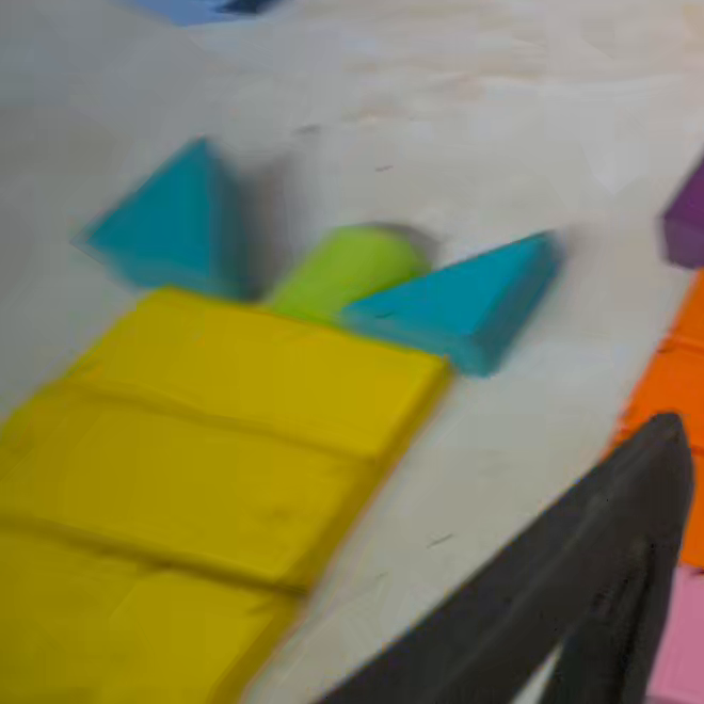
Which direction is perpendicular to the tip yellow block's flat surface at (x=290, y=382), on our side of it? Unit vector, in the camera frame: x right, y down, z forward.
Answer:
[-0.33, -0.43, -0.84]
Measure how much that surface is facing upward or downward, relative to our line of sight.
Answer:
26 deg up
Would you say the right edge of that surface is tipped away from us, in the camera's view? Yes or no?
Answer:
No
